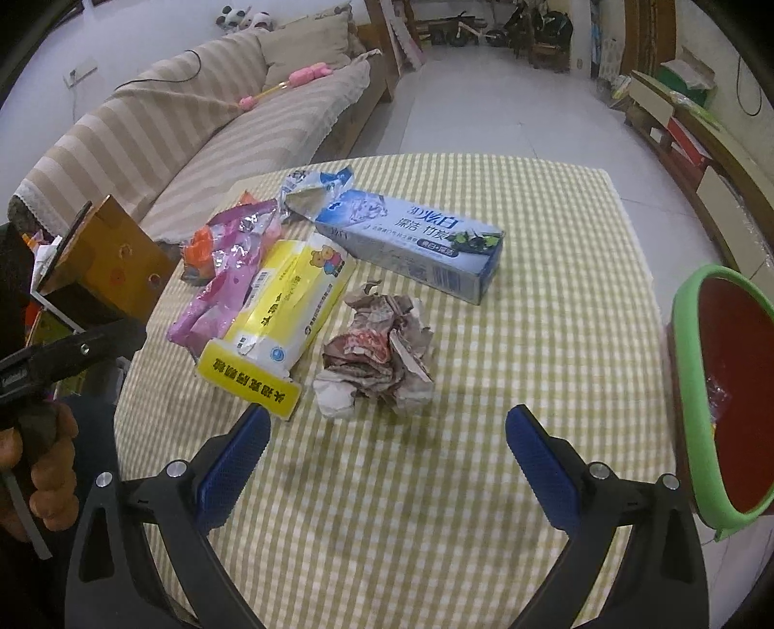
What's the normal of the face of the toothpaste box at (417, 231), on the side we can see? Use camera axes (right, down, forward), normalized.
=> x=-0.20, y=-0.49, z=-0.85
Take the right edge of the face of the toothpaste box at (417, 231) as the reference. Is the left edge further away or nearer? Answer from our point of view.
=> further away
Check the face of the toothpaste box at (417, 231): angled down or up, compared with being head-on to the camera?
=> up
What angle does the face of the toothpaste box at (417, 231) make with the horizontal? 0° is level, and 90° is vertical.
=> 1 deg
